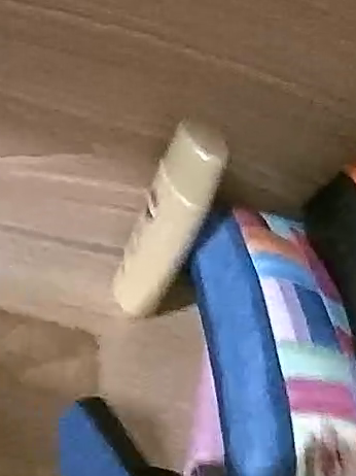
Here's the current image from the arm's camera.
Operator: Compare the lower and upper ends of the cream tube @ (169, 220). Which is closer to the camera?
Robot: The upper end.
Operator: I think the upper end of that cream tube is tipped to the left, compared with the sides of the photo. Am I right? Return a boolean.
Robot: False
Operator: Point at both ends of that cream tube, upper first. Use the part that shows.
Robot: (207, 124) and (126, 313)
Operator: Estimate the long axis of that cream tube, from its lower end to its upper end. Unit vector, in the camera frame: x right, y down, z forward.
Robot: (0.37, -0.77, -0.52)
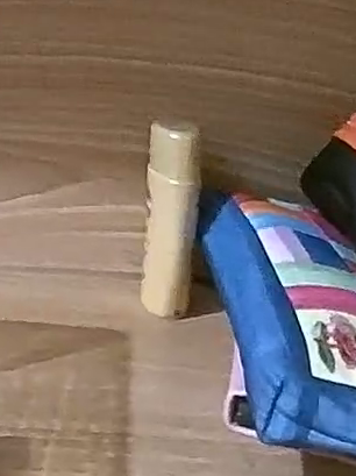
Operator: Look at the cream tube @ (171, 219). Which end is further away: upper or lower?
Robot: The lower end.
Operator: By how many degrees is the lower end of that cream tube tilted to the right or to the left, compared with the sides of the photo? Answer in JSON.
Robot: {"direction": "left", "degrees": 3}
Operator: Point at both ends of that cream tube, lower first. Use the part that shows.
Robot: (164, 317) and (174, 122)
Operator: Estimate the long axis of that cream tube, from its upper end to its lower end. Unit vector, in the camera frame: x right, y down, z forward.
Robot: (-0.09, 0.93, 0.35)
